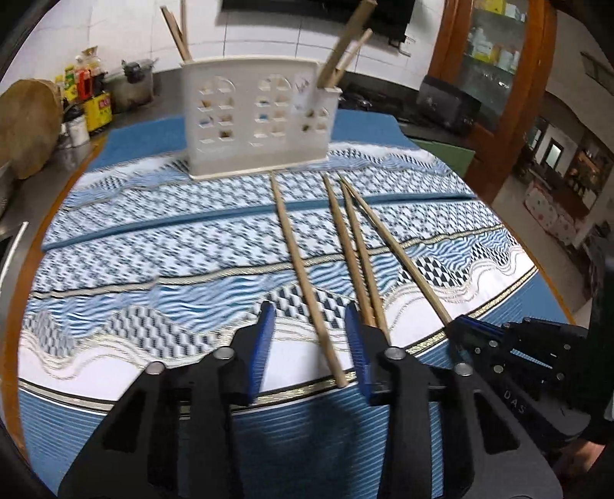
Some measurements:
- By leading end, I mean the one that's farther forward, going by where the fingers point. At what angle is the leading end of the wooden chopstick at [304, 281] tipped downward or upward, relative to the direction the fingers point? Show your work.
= Ends: upper [269, 174]; lower [341, 388]
Axis, lower to upper (right, down, forward): [-0.28, -0.76, 0.58]
Fingers: [0.00, -0.27, 0.96]
Result: Upward by 37°.
